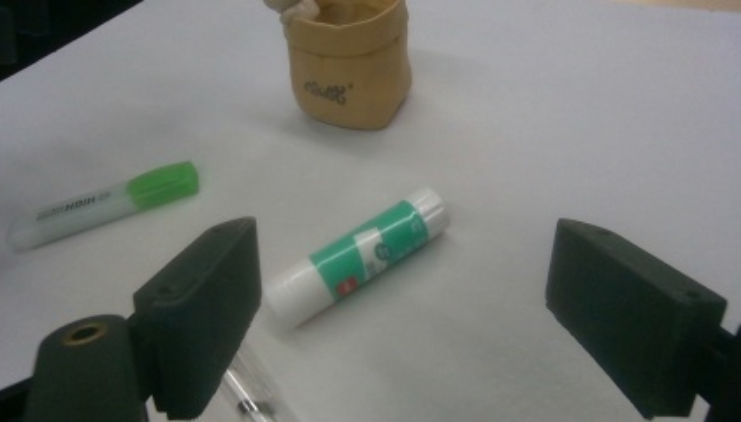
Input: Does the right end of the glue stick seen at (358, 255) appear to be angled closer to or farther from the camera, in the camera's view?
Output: Farther
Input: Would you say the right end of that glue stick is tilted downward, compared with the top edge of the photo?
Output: No
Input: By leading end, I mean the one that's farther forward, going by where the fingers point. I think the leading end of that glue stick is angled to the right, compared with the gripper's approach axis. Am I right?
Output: Yes
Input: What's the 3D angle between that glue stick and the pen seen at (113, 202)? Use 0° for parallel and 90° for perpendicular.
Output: 14°
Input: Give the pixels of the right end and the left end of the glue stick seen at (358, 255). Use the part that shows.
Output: (443, 203) and (270, 310)
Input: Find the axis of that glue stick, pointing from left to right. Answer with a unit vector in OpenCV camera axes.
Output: x=0.83, y=-0.49, z=0.25
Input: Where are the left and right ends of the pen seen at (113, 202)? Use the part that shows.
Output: (5, 237) and (198, 175)
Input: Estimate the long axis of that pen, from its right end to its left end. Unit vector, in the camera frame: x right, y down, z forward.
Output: x=-0.94, y=0.33, z=-0.11
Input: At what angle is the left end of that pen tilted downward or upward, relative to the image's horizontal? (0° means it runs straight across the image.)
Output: Down by 18°
